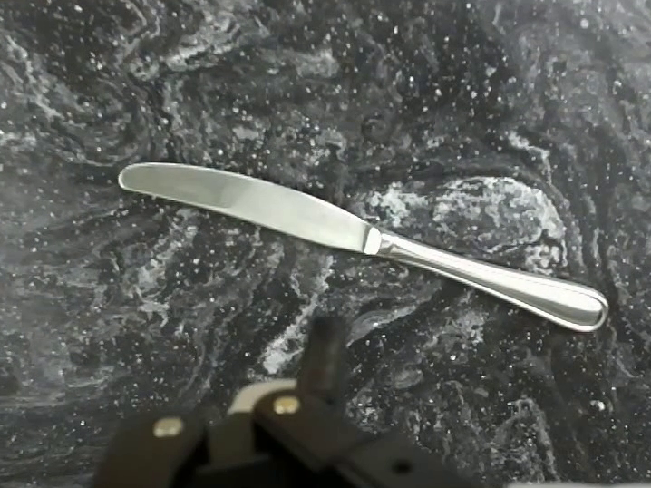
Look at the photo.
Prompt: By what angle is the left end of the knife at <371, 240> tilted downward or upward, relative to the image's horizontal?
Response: 18 degrees up

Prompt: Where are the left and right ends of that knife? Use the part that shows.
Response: <124, 159> and <606, 318>

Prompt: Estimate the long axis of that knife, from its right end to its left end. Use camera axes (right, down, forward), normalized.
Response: [-0.95, -0.31, 0.04]

